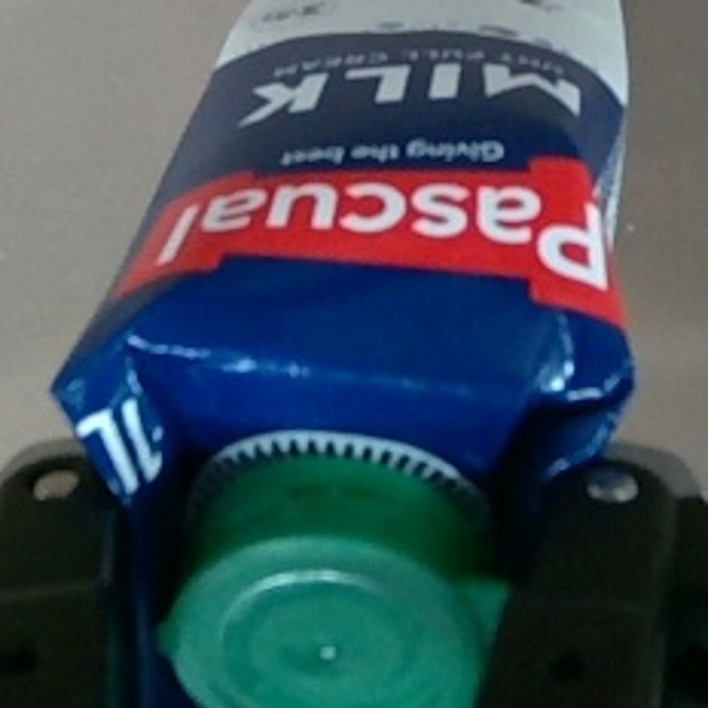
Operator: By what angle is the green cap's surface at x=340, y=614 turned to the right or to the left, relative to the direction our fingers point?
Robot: 3° to the left
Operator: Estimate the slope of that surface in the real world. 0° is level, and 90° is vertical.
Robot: 4°
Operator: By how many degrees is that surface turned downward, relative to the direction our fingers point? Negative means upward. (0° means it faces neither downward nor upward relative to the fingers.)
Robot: 12
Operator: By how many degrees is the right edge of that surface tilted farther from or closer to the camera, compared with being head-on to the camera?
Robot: 10° closer to the camera
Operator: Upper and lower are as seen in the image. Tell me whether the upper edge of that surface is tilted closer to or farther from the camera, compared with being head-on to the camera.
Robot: closer to the camera
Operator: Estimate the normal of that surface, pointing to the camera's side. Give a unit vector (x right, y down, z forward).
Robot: (-0.12, 0.56, -0.82)
